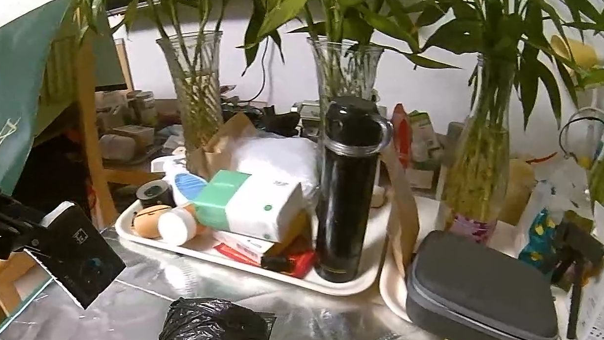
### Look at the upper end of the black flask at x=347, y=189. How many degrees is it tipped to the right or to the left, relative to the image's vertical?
Right by 6°.

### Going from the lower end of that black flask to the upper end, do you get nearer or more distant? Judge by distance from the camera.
Nearer.

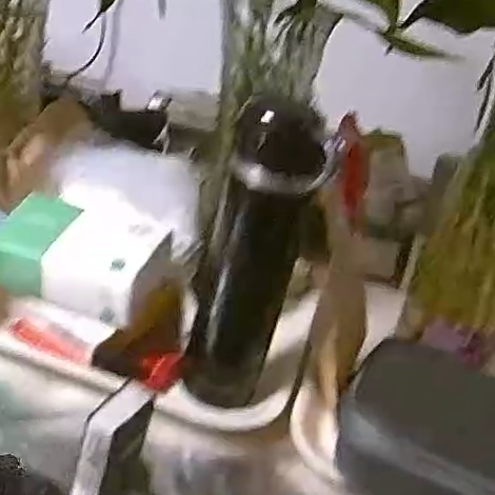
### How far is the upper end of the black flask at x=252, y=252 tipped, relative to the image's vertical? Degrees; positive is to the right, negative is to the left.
14

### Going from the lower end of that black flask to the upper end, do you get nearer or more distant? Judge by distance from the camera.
Nearer.

